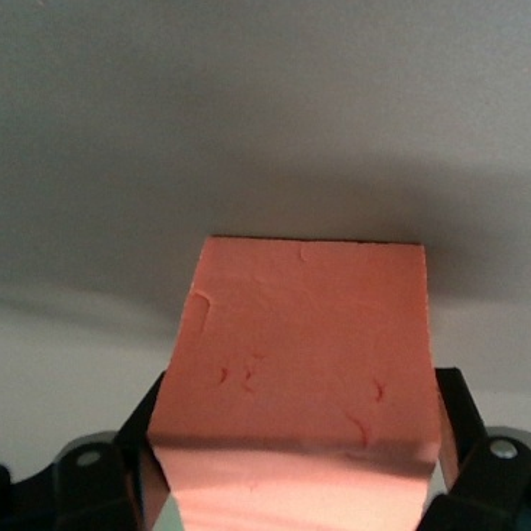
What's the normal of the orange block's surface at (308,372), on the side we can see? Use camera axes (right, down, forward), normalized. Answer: (-0.10, -0.69, -0.71)
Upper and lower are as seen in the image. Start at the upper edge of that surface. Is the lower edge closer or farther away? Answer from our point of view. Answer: closer
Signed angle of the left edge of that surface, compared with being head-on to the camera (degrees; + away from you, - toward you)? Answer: 3
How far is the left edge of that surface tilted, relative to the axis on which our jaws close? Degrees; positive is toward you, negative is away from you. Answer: 0
